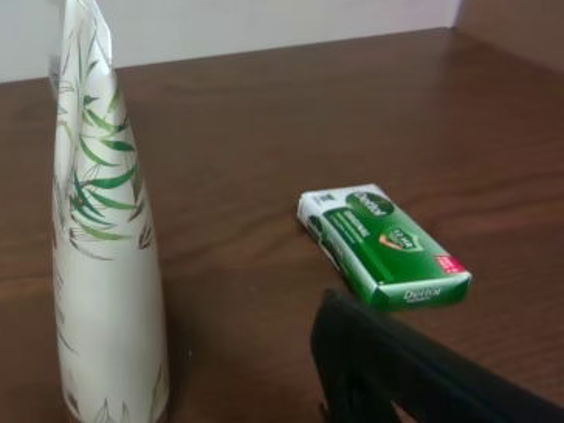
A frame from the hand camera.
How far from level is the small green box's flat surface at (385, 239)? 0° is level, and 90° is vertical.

3°

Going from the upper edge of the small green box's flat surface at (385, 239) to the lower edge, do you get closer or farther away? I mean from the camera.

Closer

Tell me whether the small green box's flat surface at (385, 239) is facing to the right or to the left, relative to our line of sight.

Right

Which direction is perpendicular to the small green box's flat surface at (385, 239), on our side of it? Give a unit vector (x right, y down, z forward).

x=0.12, y=-0.75, z=-0.65

